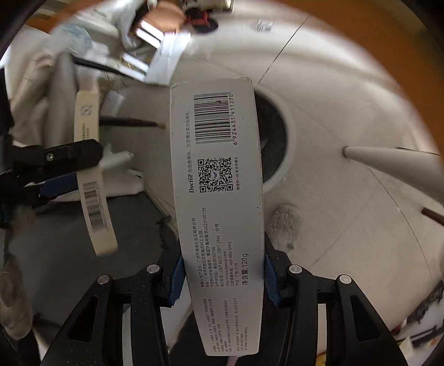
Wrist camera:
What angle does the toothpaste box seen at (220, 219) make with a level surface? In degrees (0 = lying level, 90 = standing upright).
12°

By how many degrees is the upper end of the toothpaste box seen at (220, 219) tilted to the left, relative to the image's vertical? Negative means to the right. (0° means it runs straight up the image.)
4

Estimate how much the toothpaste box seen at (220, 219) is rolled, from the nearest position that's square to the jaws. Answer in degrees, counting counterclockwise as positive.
4

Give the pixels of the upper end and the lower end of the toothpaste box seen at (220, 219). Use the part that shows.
(211, 79) and (232, 356)

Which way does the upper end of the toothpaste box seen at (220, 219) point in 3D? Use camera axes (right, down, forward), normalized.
(-0.07, -1.00, -0.02)

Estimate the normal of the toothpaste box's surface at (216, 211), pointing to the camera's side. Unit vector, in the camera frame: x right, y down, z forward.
(0.00, 0.02, -1.00)

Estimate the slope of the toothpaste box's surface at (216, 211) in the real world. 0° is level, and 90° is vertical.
22°

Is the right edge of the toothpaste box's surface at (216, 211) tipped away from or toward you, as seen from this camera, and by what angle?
Toward by 2°

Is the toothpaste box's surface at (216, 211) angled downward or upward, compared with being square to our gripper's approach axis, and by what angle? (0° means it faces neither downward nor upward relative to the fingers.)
Up by 11°

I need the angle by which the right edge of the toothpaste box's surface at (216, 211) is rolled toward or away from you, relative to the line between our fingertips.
Away by 1°

